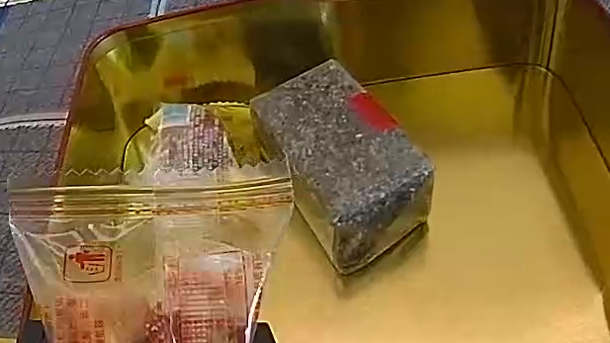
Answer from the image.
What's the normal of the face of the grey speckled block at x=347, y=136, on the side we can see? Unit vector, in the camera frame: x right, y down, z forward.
(-0.09, -0.63, -0.77)
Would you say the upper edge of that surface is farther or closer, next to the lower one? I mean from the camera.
farther
